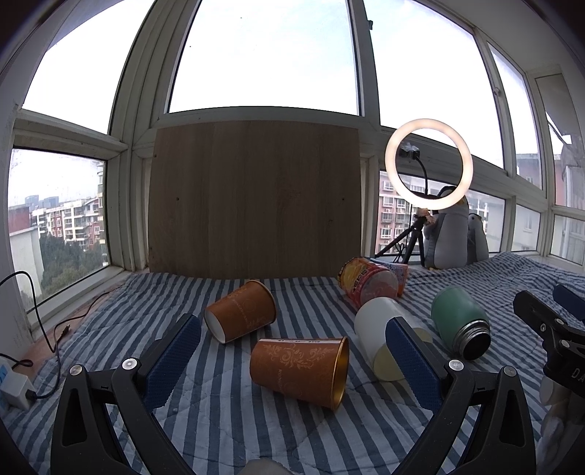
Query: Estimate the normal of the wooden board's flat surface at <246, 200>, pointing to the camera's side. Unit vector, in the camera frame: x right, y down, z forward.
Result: [0.13, 0.04, -0.99]
